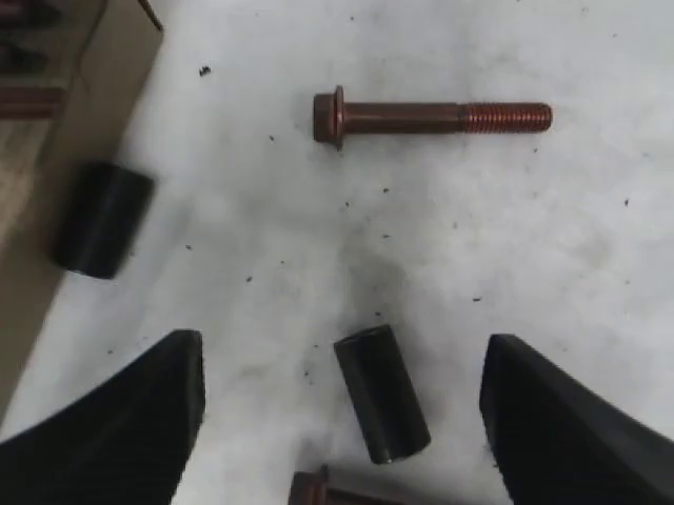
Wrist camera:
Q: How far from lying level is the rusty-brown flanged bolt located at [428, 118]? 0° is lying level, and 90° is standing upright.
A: 2°
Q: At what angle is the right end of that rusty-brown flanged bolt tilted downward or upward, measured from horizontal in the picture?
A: 0°
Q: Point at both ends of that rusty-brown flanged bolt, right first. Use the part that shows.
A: [552, 117] and [314, 119]
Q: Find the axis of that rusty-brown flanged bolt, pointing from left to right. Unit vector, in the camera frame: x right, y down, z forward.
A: (1.00, 0.00, -0.02)
